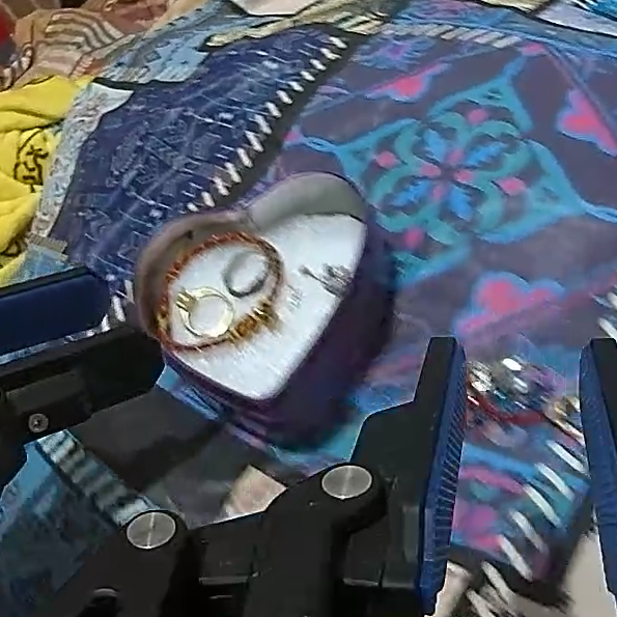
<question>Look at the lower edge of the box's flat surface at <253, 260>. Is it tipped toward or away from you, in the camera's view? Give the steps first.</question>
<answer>Normal (right, down, forward): [-0.40, -0.59, -0.70]
Result: toward</answer>
